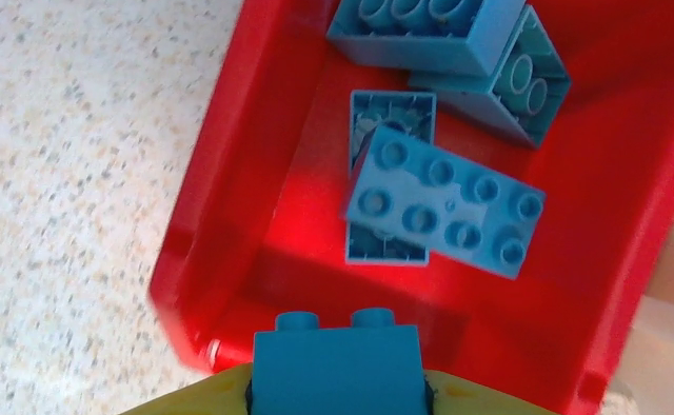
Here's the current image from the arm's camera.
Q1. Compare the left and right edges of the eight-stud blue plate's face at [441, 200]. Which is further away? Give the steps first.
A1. Normal (right, down, forward): (0.08, -0.01, -1.00)
Result: The right edge.

